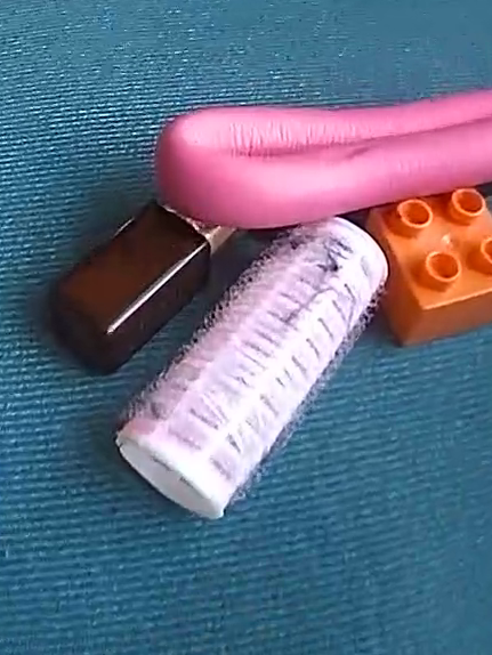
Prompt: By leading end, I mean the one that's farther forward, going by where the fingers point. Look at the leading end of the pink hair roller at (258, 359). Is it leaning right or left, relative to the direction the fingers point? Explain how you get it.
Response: Ends: upper (355, 224); lower (159, 492)
Axis, lower to upper (right, down, forward): (0.54, -0.71, 0.44)
Fingers: (0.00, -0.39, 0.92)
Result: Right.

